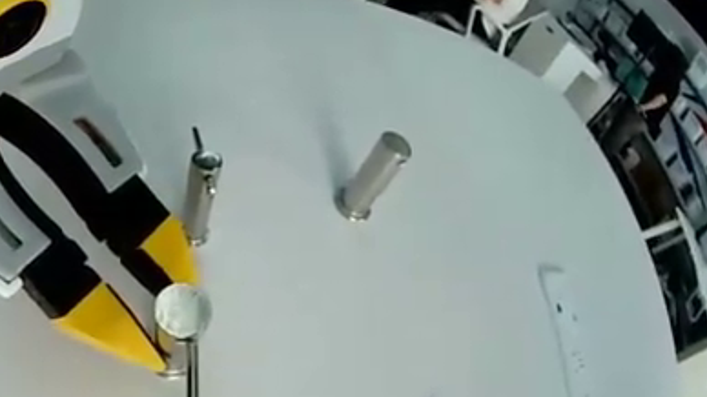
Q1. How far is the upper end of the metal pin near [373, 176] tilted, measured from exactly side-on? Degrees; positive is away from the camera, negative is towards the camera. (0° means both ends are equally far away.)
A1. -39

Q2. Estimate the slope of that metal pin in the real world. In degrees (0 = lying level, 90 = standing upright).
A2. 90 deg

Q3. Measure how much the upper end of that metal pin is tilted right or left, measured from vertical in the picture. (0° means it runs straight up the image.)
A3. right by 36 deg

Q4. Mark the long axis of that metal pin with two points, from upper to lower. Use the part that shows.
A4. [401, 136] and [344, 216]

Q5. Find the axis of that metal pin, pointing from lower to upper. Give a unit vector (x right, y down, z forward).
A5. (0.44, -0.58, -0.68)

